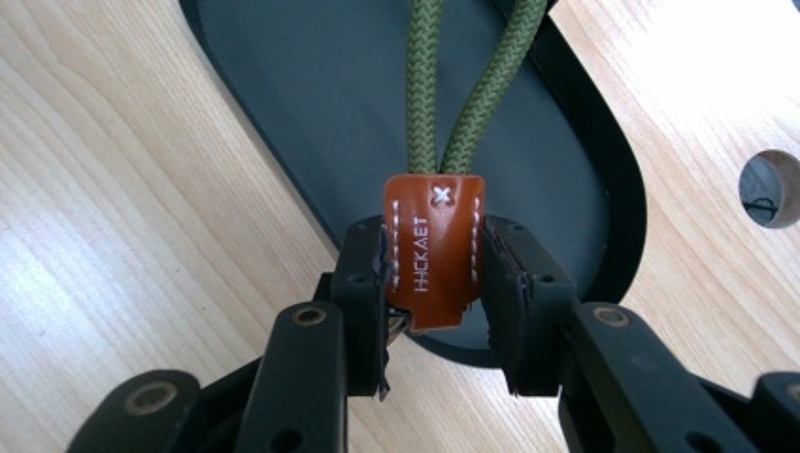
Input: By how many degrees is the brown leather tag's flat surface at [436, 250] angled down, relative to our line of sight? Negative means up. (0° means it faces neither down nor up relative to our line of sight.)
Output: 10
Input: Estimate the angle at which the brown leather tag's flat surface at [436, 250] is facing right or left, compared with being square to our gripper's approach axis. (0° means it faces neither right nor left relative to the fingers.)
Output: 4 degrees right
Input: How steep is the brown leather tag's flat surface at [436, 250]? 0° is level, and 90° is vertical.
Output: 8 degrees
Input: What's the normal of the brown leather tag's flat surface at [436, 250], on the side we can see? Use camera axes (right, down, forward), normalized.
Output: (0.07, 0.11, -0.99)
